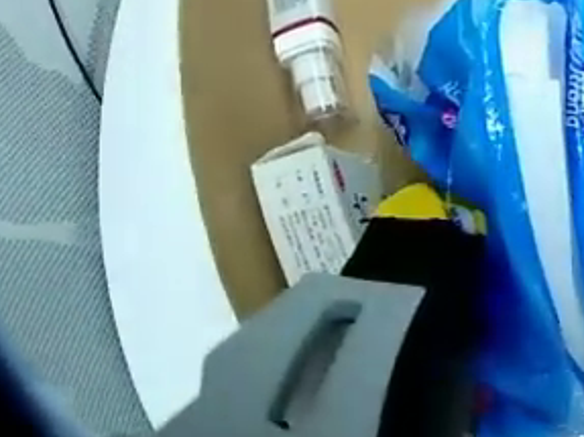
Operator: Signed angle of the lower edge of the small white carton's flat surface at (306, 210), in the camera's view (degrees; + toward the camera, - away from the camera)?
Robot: -1
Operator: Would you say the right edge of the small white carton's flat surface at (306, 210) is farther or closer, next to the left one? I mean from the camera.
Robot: closer
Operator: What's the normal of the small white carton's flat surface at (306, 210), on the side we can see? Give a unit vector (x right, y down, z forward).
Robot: (-0.45, 0.04, -0.89)
